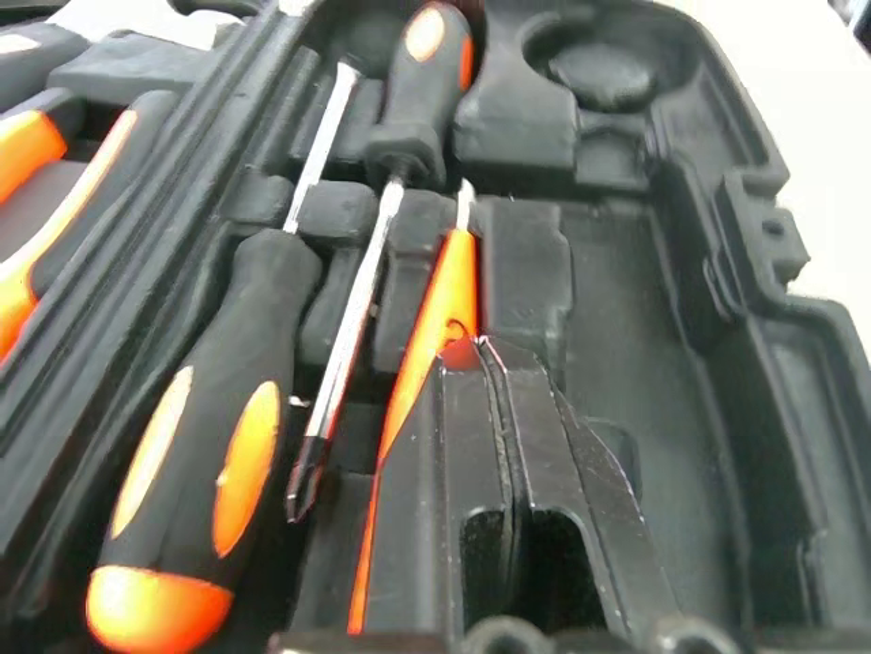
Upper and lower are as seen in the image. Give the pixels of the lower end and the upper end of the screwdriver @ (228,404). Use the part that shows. (137,652) and (304,199)
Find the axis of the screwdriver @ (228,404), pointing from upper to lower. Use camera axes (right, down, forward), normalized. (-0.09, 0.78, -0.62)
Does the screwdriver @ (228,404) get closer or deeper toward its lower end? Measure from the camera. Closer.
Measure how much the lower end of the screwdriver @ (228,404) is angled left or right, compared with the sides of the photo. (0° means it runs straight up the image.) Left by 20 deg.
